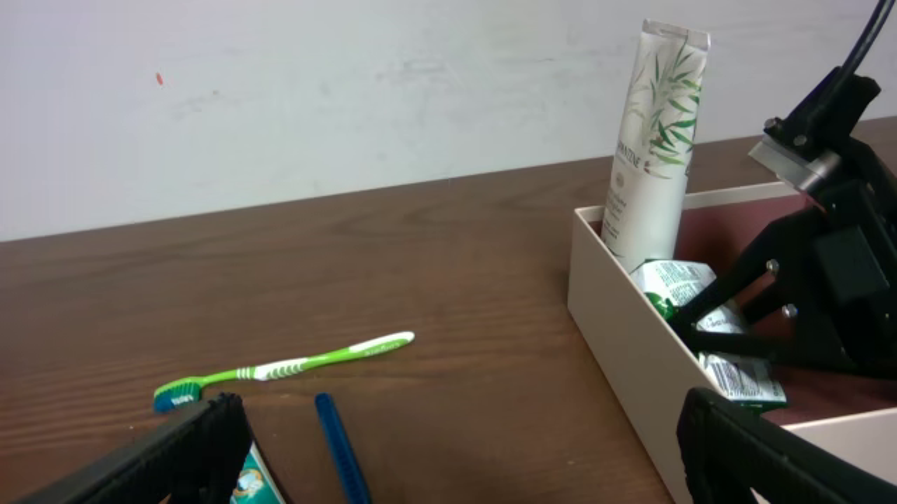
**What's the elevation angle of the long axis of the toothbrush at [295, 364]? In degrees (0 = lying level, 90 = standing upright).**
1 degree

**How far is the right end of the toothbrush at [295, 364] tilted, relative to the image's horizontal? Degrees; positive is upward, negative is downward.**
12

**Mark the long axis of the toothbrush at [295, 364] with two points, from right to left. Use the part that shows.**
[415, 339] and [153, 395]

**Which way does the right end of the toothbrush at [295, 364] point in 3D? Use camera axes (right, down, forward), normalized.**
(0.97, -0.18, 0.18)

